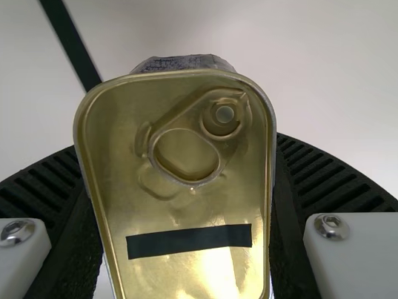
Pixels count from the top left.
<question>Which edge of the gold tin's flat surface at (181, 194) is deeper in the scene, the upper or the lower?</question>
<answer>The lower edge.</answer>
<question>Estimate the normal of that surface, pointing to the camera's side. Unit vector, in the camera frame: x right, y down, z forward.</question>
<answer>[0.02, 0.33, -0.94]</answer>
